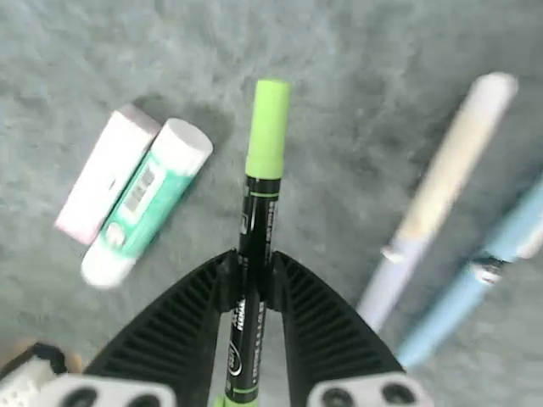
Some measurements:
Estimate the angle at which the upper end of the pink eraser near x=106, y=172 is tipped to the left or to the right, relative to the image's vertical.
30° right
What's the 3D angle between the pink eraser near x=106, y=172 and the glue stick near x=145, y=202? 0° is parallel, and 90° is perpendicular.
2°
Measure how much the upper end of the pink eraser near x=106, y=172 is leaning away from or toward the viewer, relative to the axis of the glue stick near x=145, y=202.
0°
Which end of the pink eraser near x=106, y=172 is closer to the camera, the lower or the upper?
upper
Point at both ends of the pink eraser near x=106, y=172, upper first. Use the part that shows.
x=142, y=111 and x=68, y=237
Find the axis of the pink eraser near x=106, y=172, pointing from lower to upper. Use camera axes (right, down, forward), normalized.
[0.59, -0.72, -0.37]
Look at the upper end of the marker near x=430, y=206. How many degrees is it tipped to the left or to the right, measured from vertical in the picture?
28° right
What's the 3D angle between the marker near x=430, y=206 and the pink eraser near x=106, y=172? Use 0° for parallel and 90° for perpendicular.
19°
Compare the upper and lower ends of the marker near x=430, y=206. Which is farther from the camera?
lower
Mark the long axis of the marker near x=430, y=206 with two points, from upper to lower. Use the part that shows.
x=502, y=72 and x=365, y=325
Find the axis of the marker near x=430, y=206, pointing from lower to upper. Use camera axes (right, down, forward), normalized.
[0.29, -0.86, -0.42]
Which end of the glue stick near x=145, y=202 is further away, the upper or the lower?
lower
